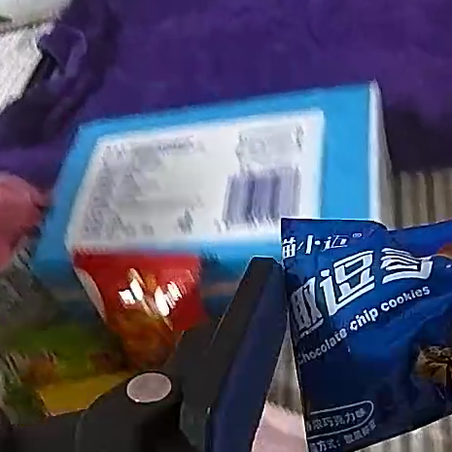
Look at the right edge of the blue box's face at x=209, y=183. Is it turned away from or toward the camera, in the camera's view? toward
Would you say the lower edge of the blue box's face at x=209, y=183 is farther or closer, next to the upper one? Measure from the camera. closer
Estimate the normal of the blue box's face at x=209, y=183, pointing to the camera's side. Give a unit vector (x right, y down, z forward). [-0.35, -0.55, -0.76]
